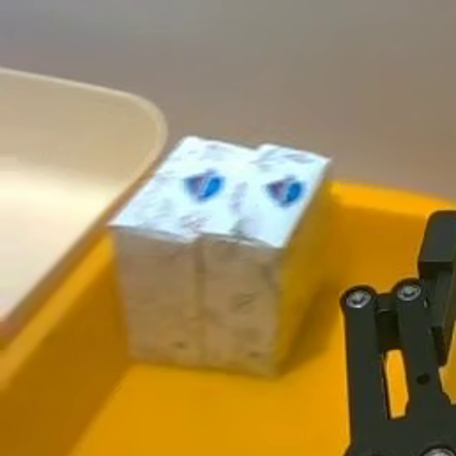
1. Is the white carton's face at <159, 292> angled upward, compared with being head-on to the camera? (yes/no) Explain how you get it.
Normal (right, down, forward): x=-0.38, y=0.69, z=-0.62
Result: No.
